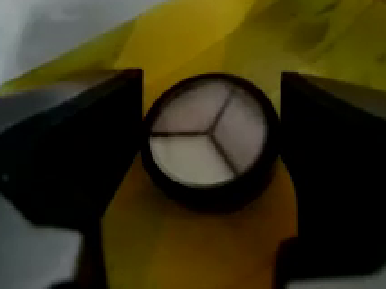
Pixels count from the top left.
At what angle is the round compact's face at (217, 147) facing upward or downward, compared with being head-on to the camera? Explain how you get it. Normal (right, down, forward): (-0.08, -0.14, -0.99)
Result: 8 deg up
